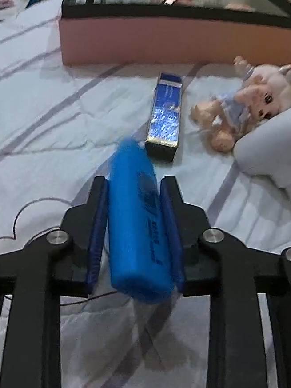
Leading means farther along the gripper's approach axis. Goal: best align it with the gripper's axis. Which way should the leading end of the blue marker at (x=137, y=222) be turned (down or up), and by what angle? turn it down by 11 degrees
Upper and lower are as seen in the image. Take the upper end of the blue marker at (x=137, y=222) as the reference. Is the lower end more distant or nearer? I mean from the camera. nearer
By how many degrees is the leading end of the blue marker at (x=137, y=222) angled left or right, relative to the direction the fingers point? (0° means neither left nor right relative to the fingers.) left by 2 degrees
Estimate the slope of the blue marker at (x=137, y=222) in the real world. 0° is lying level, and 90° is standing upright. 15 degrees
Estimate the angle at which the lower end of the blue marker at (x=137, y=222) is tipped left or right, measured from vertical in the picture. right by 5 degrees
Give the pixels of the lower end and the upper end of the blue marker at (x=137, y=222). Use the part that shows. (x=144, y=304) and (x=130, y=139)
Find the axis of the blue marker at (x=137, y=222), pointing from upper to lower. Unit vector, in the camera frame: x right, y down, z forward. [0.09, 0.69, -0.72]
